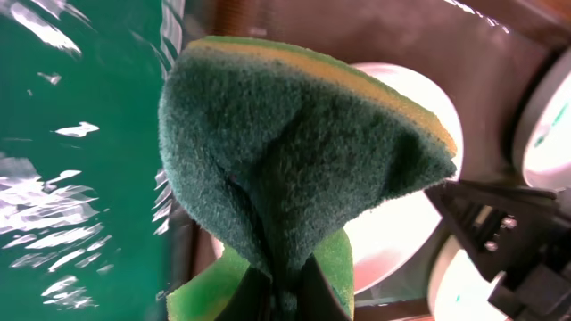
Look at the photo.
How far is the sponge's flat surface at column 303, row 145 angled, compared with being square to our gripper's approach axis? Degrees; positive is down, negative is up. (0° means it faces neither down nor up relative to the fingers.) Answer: -4
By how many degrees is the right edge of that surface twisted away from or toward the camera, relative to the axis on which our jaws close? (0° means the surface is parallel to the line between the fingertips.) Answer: away by 1 degree
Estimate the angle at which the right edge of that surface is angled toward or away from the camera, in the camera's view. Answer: away by 5 degrees
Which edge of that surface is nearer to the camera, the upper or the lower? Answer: upper
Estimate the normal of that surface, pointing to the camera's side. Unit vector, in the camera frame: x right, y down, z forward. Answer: [0.02, 0.37, -0.93]
